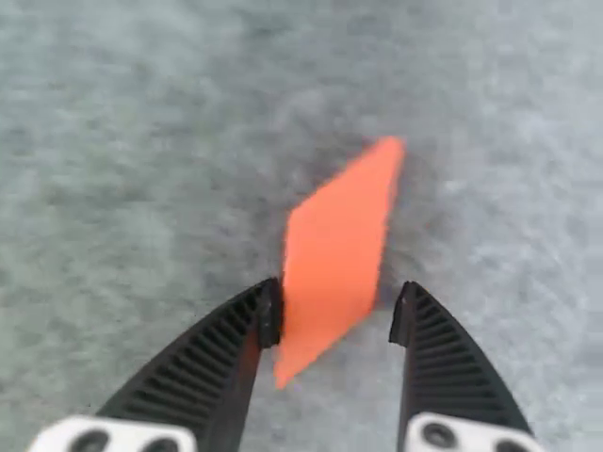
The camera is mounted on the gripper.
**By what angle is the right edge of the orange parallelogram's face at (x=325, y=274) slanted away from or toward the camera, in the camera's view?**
Toward the camera by 2°

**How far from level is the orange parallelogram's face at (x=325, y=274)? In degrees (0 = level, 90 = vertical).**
11°

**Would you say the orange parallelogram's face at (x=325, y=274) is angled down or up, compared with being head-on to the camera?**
Down

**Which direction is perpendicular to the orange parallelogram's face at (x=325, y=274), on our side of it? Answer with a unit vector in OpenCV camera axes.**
x=-0.08, y=0.20, z=-0.98

